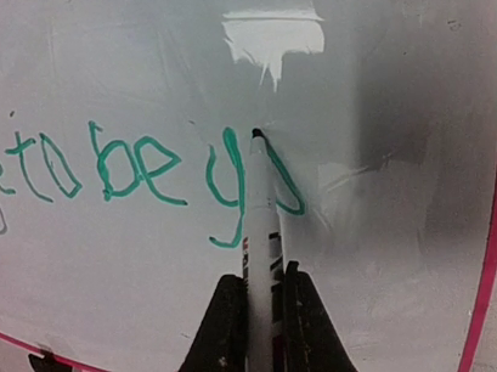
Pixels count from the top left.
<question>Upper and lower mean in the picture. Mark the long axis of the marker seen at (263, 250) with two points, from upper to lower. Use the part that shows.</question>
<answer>(259, 129) and (266, 371)</answer>
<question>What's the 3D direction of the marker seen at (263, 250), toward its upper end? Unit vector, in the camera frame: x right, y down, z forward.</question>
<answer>[0.01, -0.56, 0.83]</answer>
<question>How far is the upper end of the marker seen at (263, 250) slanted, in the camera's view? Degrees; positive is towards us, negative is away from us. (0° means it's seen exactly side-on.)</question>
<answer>-53</answer>
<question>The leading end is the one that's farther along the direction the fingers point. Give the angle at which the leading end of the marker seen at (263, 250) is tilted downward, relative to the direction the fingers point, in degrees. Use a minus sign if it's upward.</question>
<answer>7</answer>
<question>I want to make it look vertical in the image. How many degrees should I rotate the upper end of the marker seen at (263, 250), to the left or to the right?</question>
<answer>turn it 2 degrees right</answer>
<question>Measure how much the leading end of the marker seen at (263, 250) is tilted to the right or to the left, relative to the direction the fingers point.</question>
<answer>1 degree left</answer>
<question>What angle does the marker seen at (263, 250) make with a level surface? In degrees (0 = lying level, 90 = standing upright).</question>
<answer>32 degrees</answer>
